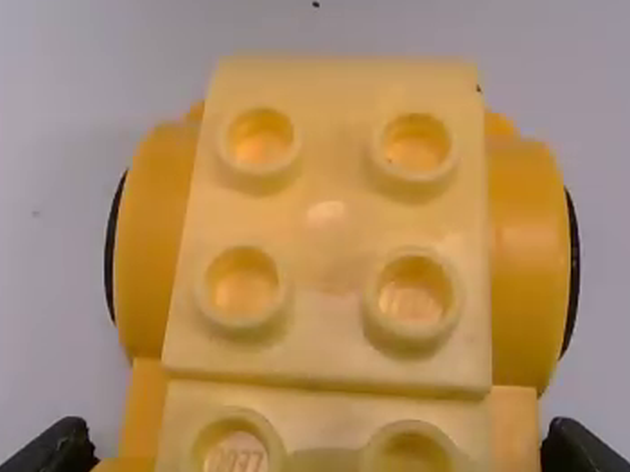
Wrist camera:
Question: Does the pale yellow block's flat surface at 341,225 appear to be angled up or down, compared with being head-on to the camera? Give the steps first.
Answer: Normal (right, down, forward): x=-0.02, y=-0.36, z=-0.93
Result: up

